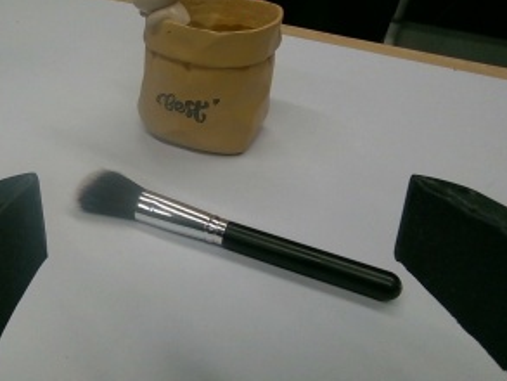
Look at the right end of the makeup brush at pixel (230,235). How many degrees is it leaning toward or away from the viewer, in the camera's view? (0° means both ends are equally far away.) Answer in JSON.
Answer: {"direction": "toward", "degrees": 11}
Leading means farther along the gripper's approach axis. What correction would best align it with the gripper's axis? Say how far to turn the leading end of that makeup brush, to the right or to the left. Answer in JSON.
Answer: {"turn": "right", "degrees": 67}
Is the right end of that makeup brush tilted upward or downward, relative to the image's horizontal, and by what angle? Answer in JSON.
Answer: {"direction": "down", "degrees": 19}
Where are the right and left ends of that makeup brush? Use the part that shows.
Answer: (400,292) and (82,185)
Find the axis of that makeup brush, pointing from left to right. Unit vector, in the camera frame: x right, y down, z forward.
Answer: x=0.95, y=0.28, z=-0.14
